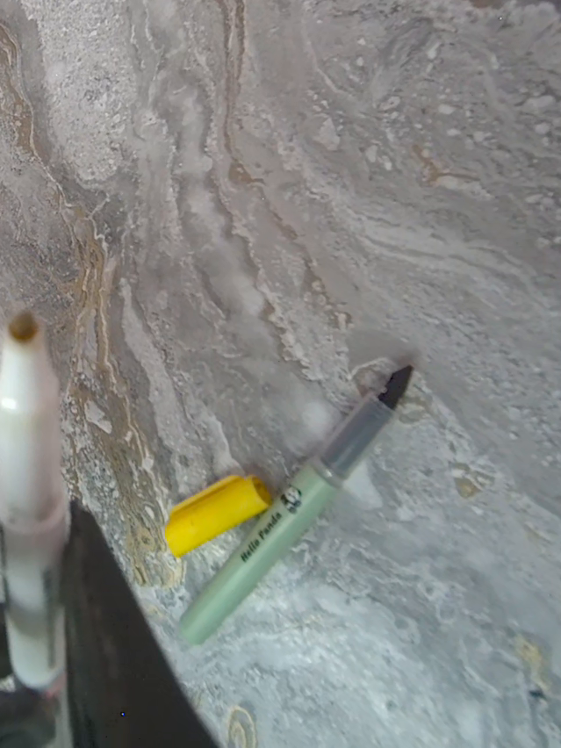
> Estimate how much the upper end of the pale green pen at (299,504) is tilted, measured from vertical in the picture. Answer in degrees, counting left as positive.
-40
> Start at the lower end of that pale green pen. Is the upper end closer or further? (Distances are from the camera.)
closer
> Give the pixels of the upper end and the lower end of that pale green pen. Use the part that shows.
(412,368) and (185,640)
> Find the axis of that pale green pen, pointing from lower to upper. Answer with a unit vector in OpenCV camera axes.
[0.59, -0.77, -0.25]
